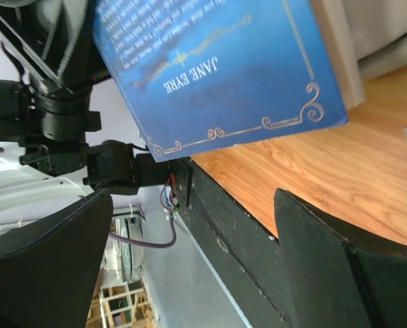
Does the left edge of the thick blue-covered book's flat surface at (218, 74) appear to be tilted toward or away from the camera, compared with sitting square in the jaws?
Away.
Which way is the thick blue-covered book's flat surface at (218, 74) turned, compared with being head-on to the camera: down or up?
Down.
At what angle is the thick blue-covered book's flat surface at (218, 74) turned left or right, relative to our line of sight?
34° left.
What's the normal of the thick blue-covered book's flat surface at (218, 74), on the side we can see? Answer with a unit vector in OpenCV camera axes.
[-0.57, 0.50, -0.65]
